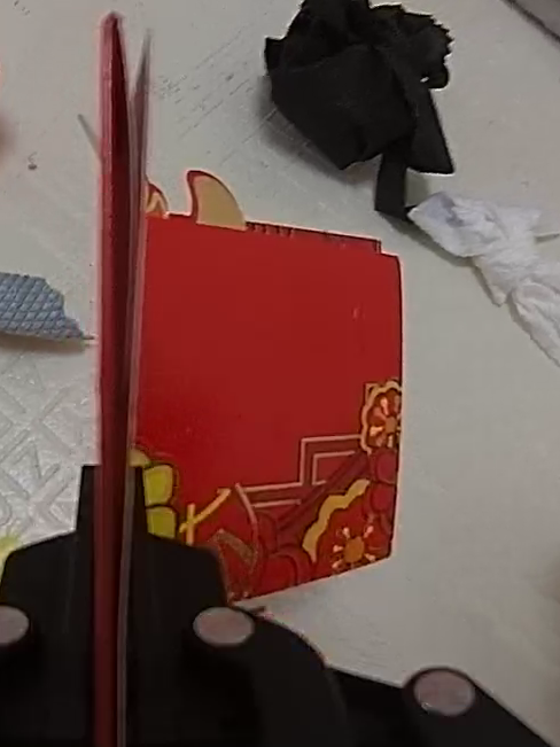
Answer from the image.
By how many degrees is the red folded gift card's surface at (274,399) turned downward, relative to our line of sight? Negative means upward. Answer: 4
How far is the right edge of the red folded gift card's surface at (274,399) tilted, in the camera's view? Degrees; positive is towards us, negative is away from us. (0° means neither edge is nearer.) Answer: -38
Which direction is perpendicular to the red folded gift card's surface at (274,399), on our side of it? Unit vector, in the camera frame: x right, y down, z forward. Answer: (0.61, 0.02, -0.79)
